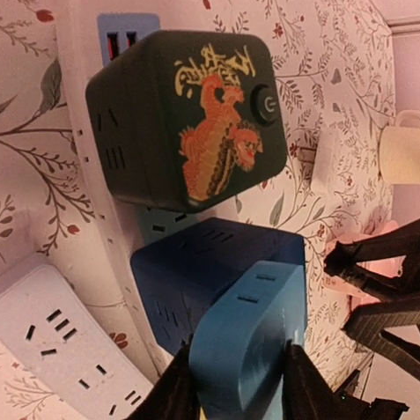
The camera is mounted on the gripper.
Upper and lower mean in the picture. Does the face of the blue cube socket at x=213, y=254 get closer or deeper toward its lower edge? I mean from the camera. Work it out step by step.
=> Normal (right, down, forward): (-0.17, -0.93, -0.34)
Result: closer
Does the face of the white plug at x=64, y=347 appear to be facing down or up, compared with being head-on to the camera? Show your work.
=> Normal (right, down, forward): (0.64, 0.12, -0.76)
Result: down
